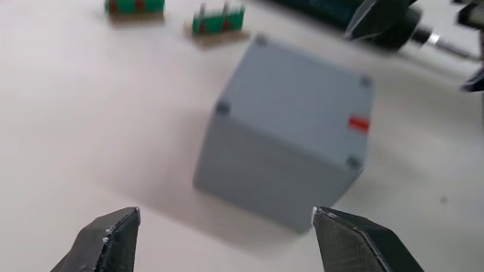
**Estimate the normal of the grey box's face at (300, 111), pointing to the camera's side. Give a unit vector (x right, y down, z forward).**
(0.28, -0.68, -0.68)

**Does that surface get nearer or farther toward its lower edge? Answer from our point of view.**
nearer

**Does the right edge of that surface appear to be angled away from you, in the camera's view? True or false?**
true

